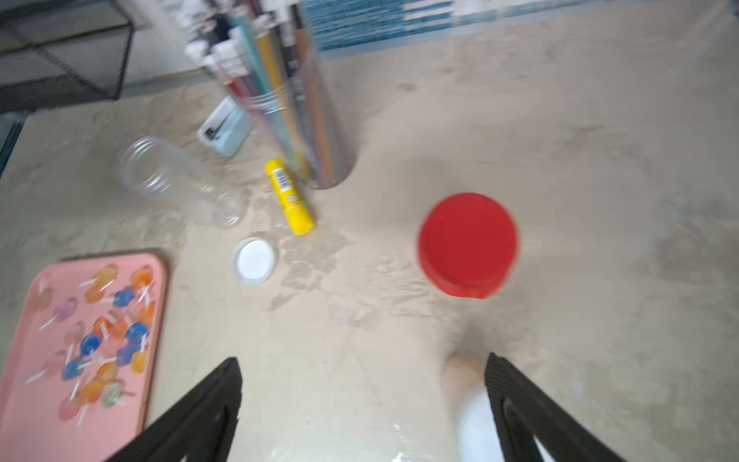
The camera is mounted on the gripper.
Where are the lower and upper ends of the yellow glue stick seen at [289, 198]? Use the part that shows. [306, 233] and [271, 160]
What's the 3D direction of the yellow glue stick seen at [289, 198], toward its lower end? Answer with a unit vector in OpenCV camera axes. (0.49, 0.83, -0.27)
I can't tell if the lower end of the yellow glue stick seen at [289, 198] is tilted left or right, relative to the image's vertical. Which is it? Right.
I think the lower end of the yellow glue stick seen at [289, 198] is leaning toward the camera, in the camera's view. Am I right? Yes.
